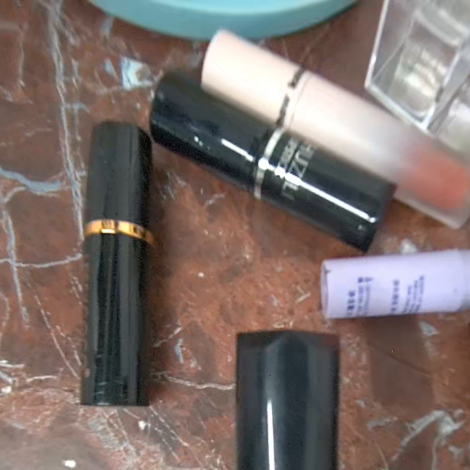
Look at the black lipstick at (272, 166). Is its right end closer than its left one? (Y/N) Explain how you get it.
Ends: right (380, 223); left (151, 102)
Axis, left to right (right, down, forward): [0.87, 0.41, -0.28]
Result: Y
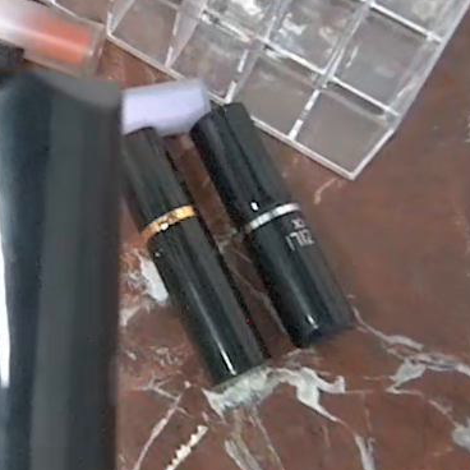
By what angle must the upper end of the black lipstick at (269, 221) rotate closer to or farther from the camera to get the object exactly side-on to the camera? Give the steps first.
Ends: upper (212, 109); lower (328, 339)
Axis, lower to upper (right, down, forward): [-0.44, -0.87, 0.24]
Result: Turn it 14 degrees closer to the camera.
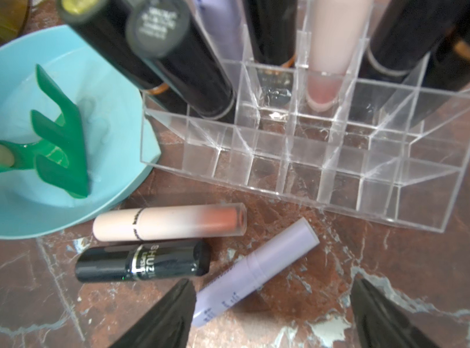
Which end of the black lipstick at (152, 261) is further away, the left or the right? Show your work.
Ends: left (74, 268); right (210, 255)
Axis, right to left (right, down, forward): [-0.96, 0.12, 0.25]
Result: Left.
